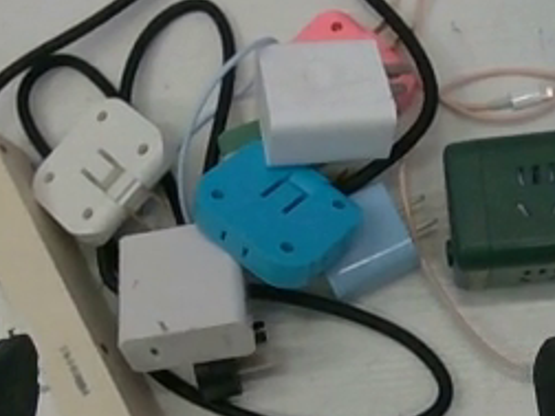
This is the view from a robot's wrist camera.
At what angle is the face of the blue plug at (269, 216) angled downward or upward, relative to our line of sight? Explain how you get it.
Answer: Normal (right, down, forward): (0.08, -0.66, -0.75)
Result: up by 41°
